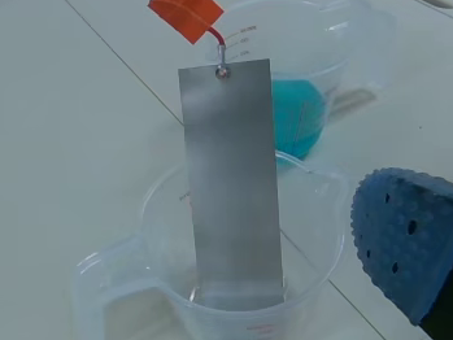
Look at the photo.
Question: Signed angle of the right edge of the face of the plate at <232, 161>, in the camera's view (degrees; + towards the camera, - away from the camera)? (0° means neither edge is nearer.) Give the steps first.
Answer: Normal (right, down, forward): x=0.13, y=0.29, z=-0.95
Result: -9

